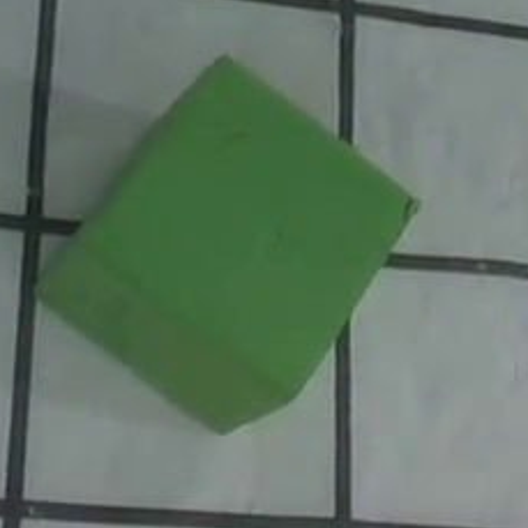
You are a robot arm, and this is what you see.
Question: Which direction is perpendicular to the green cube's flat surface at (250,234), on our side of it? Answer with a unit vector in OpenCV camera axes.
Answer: (0.27, -0.21, -0.94)

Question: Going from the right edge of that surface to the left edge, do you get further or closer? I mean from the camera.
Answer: closer

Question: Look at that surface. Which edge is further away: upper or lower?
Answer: upper

